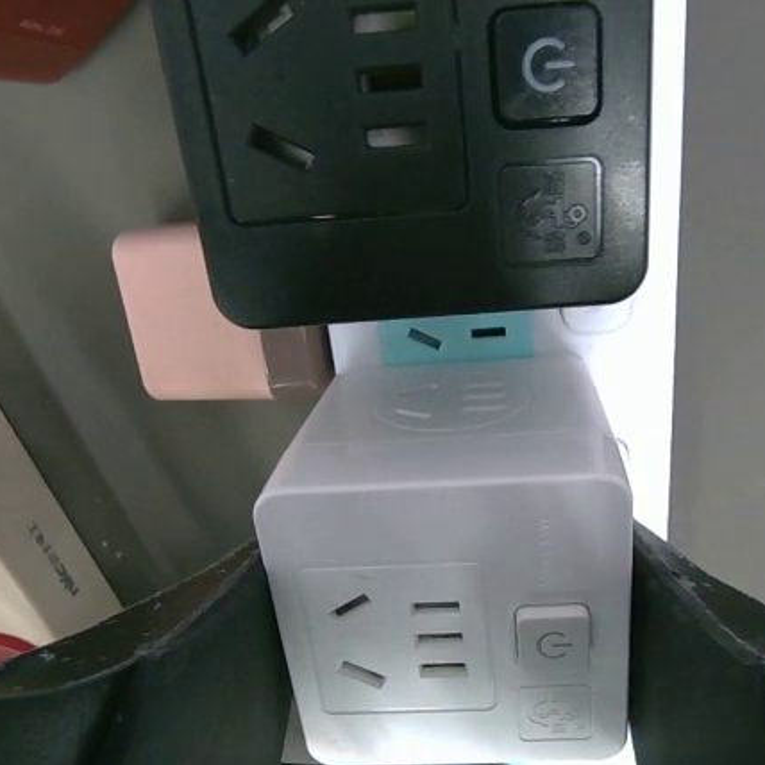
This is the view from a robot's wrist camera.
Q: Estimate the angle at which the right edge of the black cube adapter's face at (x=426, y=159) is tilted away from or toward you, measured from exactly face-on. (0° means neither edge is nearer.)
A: 2° toward me
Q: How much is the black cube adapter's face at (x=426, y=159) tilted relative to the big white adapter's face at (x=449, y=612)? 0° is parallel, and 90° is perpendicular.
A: 3°
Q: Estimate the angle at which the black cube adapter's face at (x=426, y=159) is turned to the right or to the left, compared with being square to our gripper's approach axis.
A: 1° to the right
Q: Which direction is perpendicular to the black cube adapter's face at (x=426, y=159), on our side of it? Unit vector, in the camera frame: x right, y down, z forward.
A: (-0.10, 0.36, -0.93)
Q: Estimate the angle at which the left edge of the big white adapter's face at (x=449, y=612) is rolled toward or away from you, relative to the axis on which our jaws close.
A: 2° away from me
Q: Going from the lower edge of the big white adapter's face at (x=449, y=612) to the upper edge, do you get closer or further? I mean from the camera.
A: Closer
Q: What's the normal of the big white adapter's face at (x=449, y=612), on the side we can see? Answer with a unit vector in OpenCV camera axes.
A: (-0.14, 0.33, -0.93)
